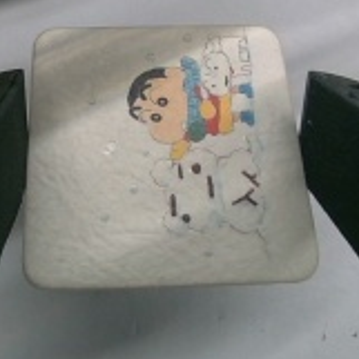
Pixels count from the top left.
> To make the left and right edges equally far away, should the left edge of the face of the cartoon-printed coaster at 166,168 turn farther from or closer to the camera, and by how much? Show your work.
Normal (right, down, forward): (0.12, -0.20, -0.97)
Result: turn it farther from the camera by 5°
